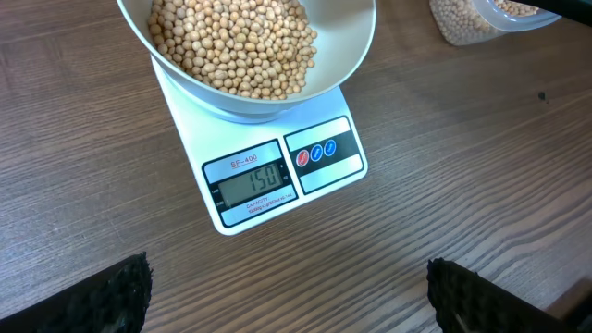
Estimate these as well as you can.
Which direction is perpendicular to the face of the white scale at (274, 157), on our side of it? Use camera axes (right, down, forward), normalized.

(0.34, -0.06, -0.94)

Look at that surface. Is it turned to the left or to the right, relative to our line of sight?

right

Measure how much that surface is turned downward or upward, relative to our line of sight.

up by 5°

